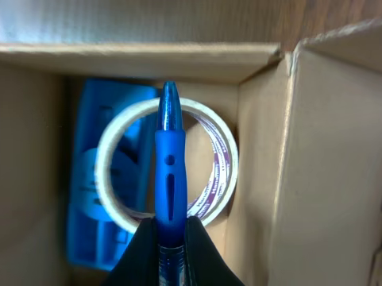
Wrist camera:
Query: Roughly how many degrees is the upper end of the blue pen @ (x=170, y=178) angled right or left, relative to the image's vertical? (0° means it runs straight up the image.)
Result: left by 1 degree
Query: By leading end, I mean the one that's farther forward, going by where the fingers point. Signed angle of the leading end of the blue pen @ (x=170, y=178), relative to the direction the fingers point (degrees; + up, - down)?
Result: 62
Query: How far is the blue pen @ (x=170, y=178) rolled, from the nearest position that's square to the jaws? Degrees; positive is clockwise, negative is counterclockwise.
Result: -1
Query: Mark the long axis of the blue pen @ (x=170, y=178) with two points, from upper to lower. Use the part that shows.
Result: (x=169, y=82) and (x=172, y=285)
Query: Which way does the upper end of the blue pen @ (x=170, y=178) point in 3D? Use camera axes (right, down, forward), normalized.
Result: [-0.02, -1.00, 0.06]
